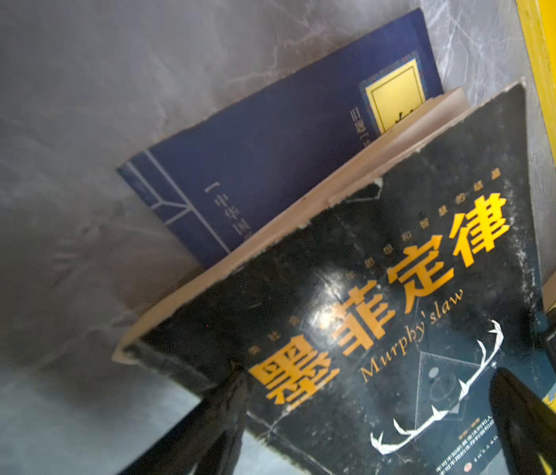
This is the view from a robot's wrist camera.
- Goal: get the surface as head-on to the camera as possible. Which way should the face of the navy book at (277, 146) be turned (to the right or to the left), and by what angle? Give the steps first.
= Normal (right, down, forward): (0.20, 0.23, -0.95)
Result: turn it 11 deg left
